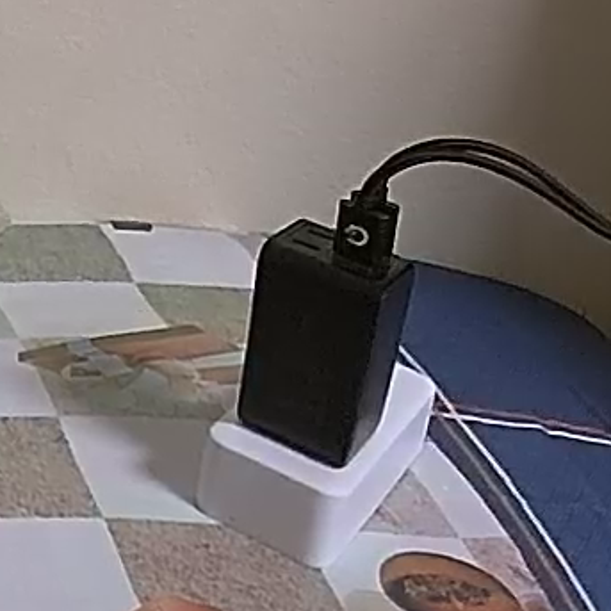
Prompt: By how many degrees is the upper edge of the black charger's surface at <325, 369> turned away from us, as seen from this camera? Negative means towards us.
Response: -22

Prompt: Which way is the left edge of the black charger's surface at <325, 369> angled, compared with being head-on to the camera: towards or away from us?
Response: away from us

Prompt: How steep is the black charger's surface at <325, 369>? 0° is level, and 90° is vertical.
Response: 89 degrees

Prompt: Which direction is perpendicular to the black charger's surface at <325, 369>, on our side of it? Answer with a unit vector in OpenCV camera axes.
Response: (-0.29, 0.32, -0.90)

